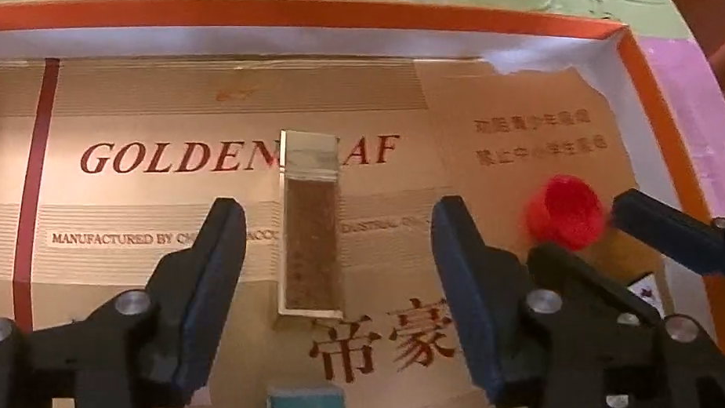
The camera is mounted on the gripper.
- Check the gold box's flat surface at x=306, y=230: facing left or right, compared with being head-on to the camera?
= right
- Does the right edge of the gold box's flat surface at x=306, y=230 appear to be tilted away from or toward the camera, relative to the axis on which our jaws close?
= away
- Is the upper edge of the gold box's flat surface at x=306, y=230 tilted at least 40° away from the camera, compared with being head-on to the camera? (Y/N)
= N
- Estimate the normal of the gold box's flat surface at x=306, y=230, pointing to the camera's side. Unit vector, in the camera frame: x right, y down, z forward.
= x=0.25, y=-0.43, z=-0.87
